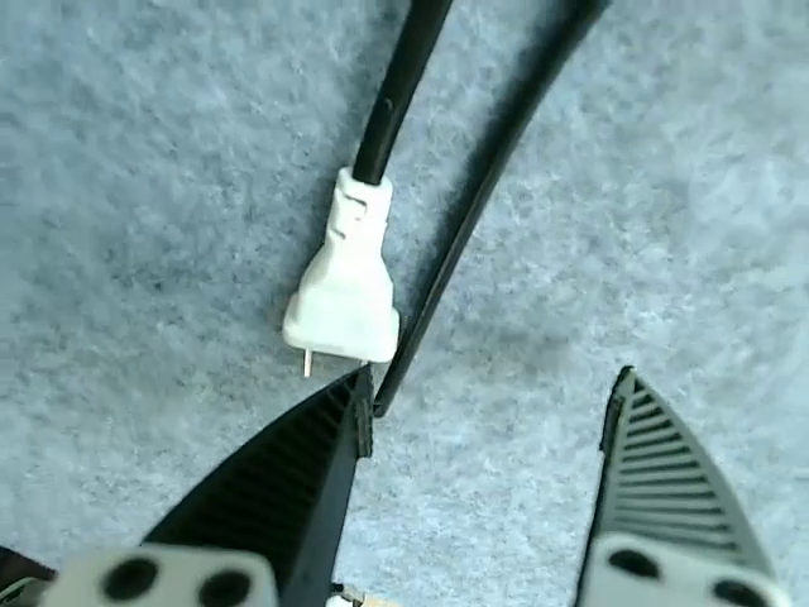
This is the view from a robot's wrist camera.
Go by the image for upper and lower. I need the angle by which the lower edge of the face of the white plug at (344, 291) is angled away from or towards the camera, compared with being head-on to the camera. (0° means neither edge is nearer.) Away from the camera by 39 degrees.
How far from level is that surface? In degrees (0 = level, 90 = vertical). 2 degrees.
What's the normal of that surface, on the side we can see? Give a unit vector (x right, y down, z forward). x=-0.06, y=0.64, z=-0.77
